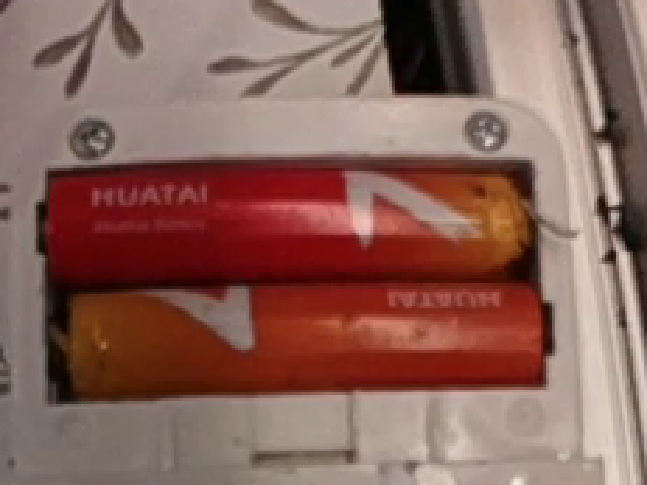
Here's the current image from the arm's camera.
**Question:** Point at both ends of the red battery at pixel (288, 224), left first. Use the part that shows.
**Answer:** (45, 229) and (531, 233)

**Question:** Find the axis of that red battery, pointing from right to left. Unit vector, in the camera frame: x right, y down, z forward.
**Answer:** (-1.00, -0.01, -0.09)

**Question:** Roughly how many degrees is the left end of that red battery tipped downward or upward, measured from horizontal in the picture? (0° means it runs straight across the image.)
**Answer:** 0°.

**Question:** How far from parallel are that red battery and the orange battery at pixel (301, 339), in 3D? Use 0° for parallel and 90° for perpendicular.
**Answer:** 2°.

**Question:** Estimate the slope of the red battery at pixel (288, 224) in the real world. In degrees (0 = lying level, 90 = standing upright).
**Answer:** 8°.

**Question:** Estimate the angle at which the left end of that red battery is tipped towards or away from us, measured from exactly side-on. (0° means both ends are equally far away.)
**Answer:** Towards us by 3°.

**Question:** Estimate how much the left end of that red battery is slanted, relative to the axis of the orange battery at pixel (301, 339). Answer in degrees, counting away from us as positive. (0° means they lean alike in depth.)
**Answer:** -1

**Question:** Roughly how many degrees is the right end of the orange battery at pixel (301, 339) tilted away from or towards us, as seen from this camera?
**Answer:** Away from us by 3°.

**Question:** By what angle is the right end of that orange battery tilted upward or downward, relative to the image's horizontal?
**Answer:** Upward by 1°.

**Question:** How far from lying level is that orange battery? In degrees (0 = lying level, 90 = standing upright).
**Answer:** 7°.

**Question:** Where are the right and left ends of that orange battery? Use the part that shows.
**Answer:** (545, 338) and (57, 349)

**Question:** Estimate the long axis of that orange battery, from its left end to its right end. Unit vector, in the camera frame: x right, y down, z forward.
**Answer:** (1.00, -0.01, 0.07)

